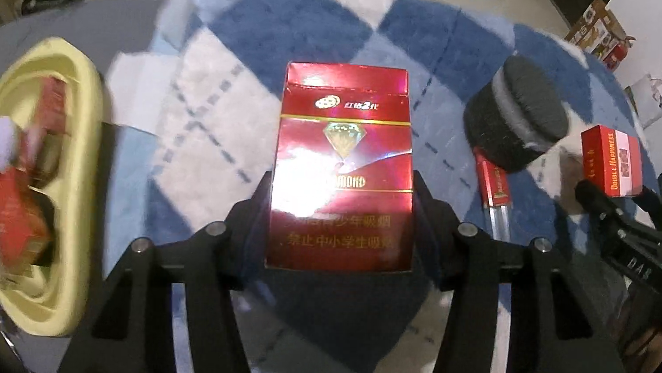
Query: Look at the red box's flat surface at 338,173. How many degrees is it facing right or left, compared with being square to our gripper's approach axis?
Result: 4 degrees right
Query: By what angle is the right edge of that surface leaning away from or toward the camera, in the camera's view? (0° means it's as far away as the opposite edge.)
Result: 4 degrees away from the camera
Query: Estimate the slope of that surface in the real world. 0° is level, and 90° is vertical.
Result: 5 degrees
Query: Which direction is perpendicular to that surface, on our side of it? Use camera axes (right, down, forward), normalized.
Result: (0.04, -0.09, -1.00)
